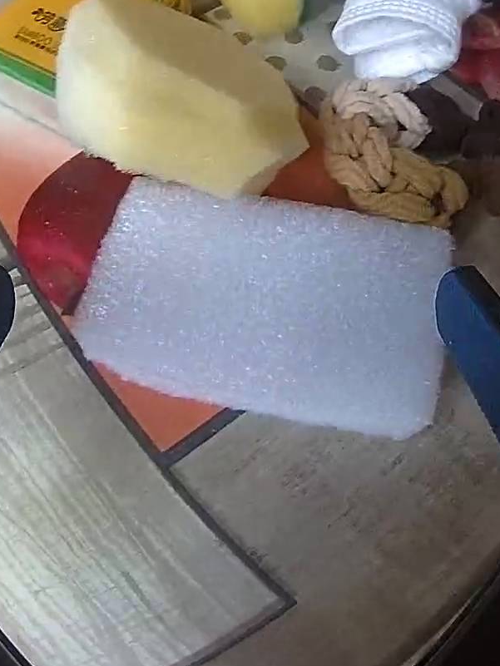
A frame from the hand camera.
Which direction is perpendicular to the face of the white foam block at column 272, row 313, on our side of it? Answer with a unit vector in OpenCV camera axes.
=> (-0.04, -0.13, -0.99)
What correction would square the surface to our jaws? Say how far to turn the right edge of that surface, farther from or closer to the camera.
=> turn it 6° farther from the camera
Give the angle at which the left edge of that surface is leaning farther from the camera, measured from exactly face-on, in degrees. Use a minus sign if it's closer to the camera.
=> 0
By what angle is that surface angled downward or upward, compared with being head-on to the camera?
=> 10° upward
